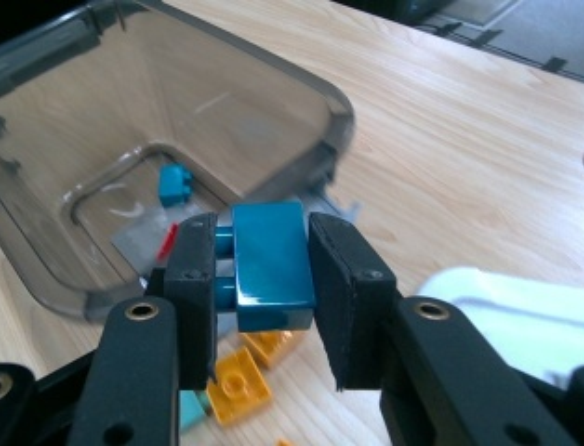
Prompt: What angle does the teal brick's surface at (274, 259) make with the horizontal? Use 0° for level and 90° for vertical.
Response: 9°

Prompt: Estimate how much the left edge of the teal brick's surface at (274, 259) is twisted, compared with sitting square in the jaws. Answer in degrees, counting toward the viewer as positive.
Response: 0

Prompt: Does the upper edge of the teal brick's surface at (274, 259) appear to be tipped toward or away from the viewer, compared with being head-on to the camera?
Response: Away

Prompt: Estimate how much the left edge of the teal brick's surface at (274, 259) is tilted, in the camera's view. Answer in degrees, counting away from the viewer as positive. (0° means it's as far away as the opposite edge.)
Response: -7

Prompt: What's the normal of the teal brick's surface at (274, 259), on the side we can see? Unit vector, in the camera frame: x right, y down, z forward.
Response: [0.13, -0.60, -0.79]

